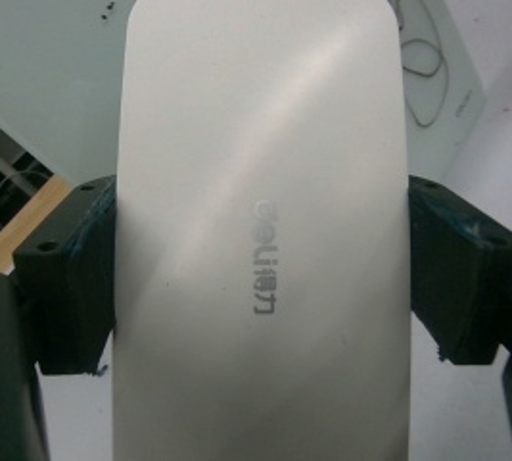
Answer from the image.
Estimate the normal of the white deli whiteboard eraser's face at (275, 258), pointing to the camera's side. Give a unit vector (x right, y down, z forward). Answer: [0.07, 0.05, -1.00]
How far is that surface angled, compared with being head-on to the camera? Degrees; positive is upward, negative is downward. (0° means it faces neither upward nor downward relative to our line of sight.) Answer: -6
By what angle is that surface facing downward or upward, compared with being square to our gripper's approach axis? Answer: Upward by 15 degrees.
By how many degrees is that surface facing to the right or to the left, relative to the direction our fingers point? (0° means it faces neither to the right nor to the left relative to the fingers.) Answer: To the right by 1 degree.
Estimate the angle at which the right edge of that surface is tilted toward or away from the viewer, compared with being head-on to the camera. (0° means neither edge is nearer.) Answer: Away from the viewer by 7 degrees.
